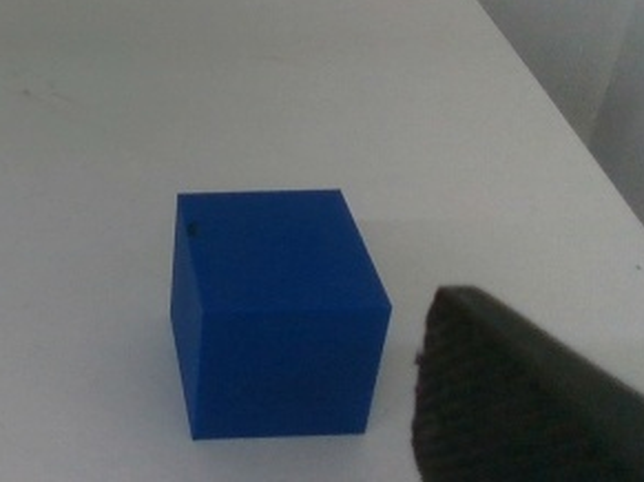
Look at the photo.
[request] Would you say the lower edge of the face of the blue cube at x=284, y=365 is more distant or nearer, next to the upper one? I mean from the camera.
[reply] More distant.
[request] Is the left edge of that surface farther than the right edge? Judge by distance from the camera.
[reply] No.
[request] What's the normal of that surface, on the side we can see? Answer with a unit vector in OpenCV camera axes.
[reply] (0.24, 0.65, -0.72)
